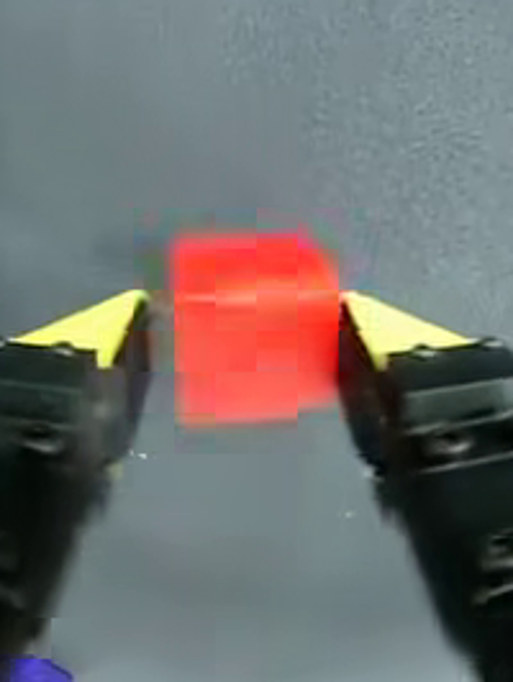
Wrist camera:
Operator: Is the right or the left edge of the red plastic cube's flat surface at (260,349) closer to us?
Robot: The left edge.
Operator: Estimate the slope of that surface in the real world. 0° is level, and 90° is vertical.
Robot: 11 degrees.
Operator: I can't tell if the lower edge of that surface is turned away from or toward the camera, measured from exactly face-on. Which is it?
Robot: Away from the camera.
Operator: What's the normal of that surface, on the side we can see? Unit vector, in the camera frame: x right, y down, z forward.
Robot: [0.13, 0.50, -0.86]
